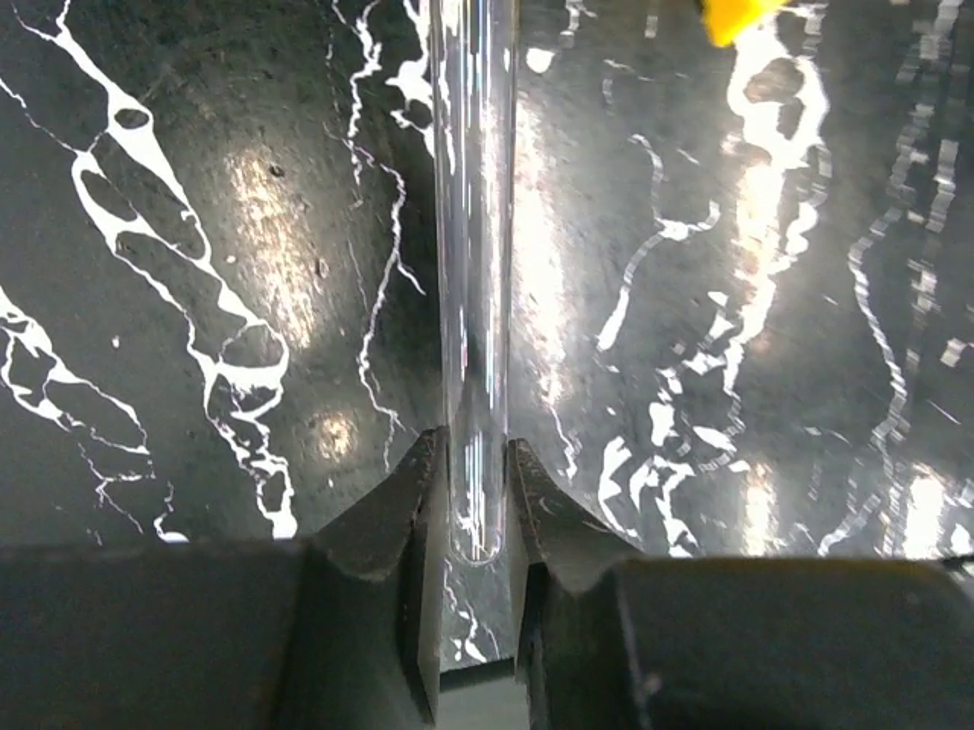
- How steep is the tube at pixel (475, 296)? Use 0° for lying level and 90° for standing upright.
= 7°
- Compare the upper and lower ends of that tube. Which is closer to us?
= The upper end
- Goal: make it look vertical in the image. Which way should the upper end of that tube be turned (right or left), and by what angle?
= 0°
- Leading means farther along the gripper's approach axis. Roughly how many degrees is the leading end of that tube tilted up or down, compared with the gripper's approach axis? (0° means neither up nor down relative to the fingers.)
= Up by 70°
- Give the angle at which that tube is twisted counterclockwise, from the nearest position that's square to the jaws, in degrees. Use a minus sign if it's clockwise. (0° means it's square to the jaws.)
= 0
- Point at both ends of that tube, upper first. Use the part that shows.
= (474, 0) and (477, 563)
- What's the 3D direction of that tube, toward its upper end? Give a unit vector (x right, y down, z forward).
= x=0.01, y=-0.87, z=-0.49
